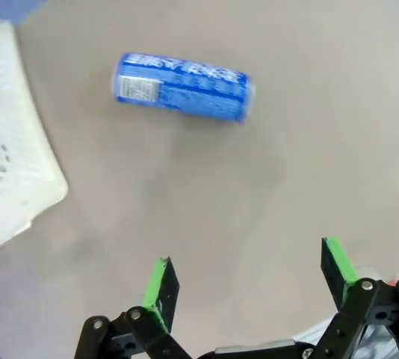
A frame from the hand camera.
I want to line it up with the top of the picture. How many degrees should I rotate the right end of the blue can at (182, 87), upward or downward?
Turn it upward by 13°
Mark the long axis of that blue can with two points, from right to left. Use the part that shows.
(250, 105) and (114, 73)
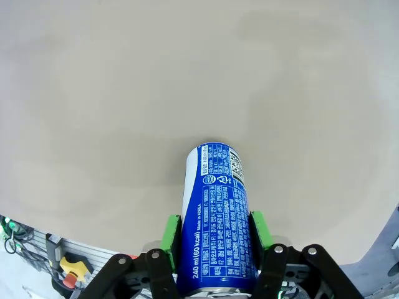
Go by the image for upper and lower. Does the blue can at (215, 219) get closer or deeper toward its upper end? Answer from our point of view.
Deeper
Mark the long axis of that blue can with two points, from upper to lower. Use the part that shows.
(216, 142) and (212, 296)
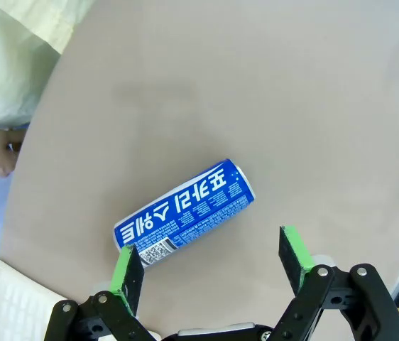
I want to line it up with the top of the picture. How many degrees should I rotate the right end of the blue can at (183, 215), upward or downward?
Turn it downward by 32°
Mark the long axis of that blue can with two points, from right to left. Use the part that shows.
(244, 176) and (121, 253)
